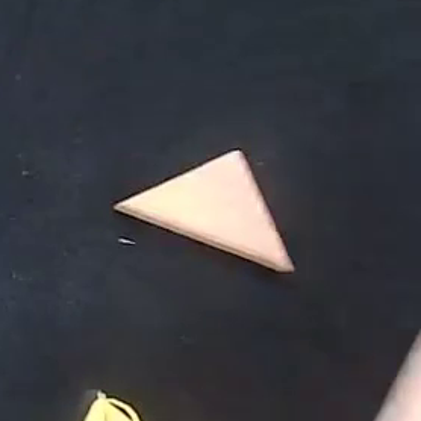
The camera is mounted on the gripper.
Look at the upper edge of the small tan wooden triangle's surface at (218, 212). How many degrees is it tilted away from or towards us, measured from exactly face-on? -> away by 7 deg
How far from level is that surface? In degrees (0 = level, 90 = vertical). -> 4 deg
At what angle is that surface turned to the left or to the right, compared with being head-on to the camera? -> right by 18 deg
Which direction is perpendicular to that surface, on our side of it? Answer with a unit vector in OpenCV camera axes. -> (0.29, -0.12, -0.95)
